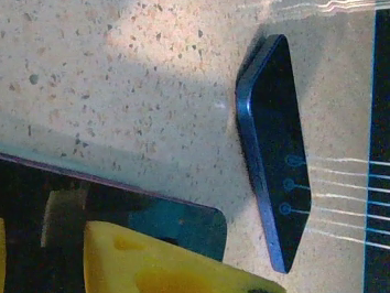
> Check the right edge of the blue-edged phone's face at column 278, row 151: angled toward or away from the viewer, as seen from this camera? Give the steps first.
Normal (right, down, forward): [0.89, 0.11, -0.44]
Result: away
